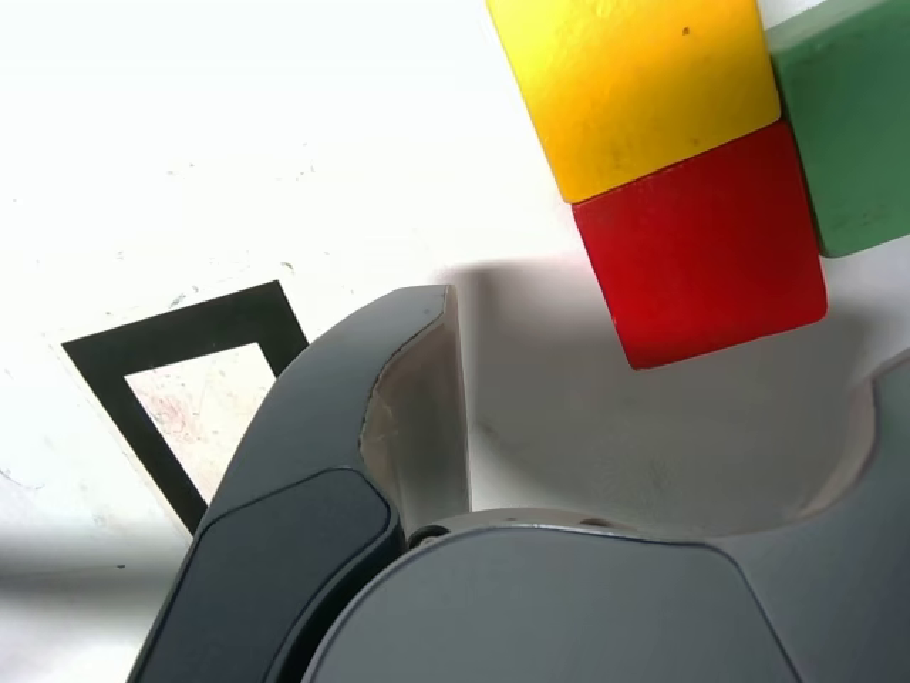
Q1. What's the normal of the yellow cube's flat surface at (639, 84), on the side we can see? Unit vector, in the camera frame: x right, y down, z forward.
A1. x=-0.19, y=0.46, z=-0.87

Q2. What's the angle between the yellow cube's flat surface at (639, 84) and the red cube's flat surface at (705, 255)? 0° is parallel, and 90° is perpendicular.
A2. 2°.

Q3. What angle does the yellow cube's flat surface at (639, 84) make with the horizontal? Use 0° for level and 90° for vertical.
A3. 1°.

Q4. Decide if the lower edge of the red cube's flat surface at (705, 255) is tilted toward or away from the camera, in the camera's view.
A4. Away.

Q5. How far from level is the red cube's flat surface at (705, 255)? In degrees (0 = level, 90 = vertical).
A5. 2°.

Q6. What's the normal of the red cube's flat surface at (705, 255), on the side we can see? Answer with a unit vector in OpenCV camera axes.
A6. x=-0.19, y=0.42, z=-0.88

